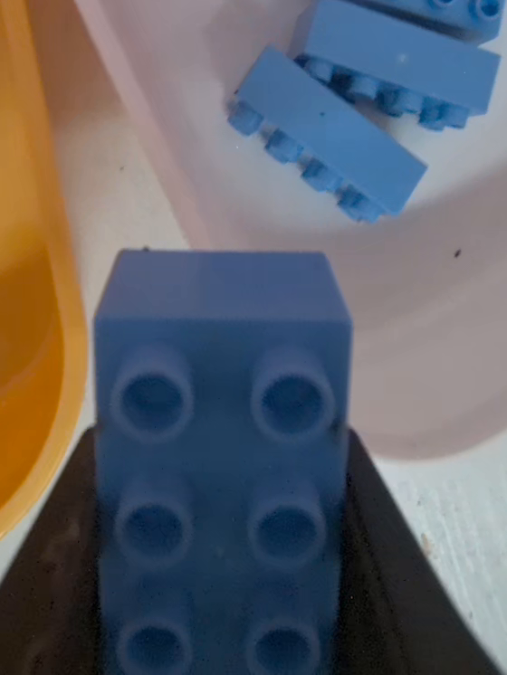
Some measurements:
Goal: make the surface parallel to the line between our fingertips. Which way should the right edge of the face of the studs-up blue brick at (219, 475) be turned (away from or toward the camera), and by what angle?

Turn it away from the camera by 1 degree

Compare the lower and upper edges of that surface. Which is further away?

Lower

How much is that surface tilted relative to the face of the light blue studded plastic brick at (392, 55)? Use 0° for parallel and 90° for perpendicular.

13 degrees

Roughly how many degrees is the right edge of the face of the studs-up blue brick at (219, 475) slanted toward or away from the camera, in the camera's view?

Away by 1 degree

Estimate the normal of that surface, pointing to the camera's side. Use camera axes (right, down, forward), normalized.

x=0.06, y=0.44, z=-0.89

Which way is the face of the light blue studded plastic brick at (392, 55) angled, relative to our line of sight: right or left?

Right

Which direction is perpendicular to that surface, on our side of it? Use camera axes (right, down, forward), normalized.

x=0.14, y=0.24, z=-0.96

